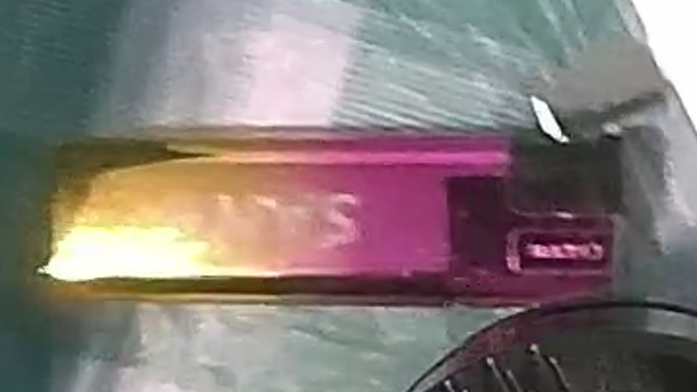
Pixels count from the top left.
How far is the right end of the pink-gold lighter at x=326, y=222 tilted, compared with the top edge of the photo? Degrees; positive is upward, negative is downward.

-1

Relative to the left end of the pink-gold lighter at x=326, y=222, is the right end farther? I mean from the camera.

no

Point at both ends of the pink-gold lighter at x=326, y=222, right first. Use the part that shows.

x=616, y=229 and x=38, y=215

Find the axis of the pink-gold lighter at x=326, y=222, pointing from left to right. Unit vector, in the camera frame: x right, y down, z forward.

[0.98, 0.02, -0.21]

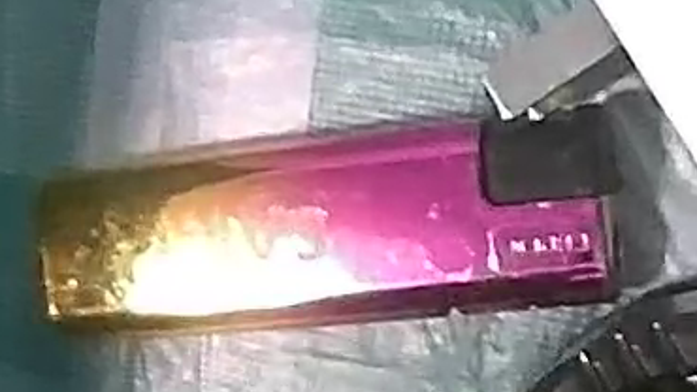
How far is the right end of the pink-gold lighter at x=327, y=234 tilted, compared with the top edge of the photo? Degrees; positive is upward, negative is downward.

6

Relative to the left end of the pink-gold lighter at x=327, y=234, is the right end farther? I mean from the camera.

no

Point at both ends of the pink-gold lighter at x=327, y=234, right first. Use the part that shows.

x=618, y=202 and x=39, y=266

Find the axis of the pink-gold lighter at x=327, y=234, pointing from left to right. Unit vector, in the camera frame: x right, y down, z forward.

[0.92, -0.11, -0.37]

